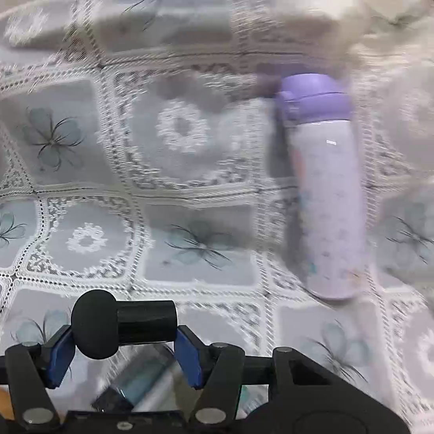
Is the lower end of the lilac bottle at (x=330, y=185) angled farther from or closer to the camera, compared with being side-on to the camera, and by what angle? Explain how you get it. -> Ends: lower (x=334, y=299); upper (x=306, y=73)
Axis, upper to lower (right, down, forward): x=0.16, y=0.97, z=0.17
Result: 7° farther from the camera.
